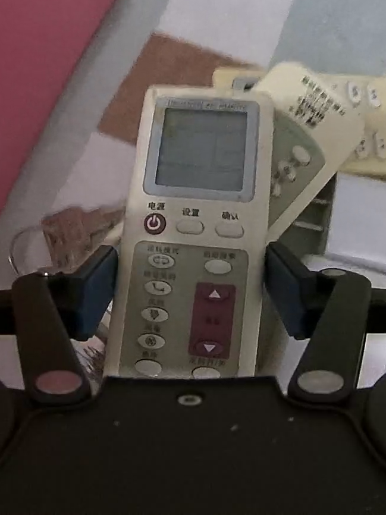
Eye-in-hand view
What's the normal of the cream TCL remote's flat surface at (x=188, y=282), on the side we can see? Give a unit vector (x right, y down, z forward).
(-0.06, -0.02, -1.00)
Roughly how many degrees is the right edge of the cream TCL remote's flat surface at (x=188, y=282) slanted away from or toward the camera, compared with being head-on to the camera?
4° toward.
